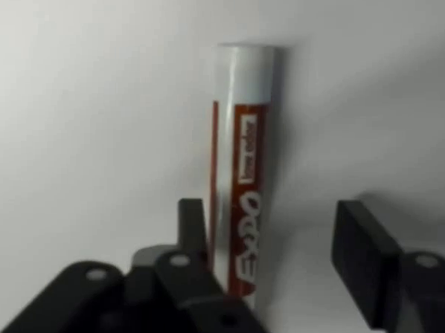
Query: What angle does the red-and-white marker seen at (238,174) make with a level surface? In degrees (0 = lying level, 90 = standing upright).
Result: 5 degrees.
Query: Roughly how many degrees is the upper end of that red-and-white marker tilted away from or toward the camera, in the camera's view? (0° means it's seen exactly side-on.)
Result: 10 degrees toward the camera.
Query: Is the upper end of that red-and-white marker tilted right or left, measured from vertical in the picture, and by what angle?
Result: 3 degrees right.
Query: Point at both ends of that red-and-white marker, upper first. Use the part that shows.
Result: (245,44) and (231,305)
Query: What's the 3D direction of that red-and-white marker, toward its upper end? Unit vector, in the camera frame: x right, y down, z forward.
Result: (0.05, -0.99, -0.16)
